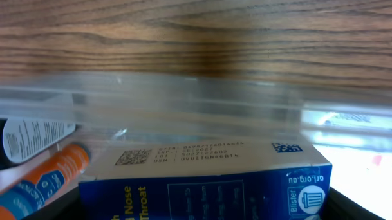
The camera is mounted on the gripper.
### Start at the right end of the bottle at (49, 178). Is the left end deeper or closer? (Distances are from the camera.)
closer

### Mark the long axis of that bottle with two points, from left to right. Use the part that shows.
(2, 219) and (84, 146)

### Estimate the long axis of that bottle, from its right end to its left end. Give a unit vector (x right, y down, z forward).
x=-0.12, y=0.39, z=-0.91

